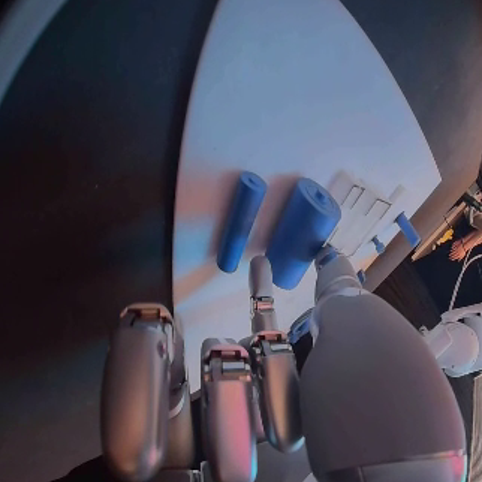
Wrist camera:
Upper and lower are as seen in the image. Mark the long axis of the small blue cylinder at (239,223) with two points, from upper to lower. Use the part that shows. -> (256,175) and (224,271)
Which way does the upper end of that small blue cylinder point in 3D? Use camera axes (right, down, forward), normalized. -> (0.31, -0.73, -0.61)
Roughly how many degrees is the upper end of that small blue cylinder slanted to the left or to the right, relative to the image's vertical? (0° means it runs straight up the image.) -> Right by 18 deg
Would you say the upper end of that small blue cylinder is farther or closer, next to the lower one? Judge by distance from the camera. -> Closer
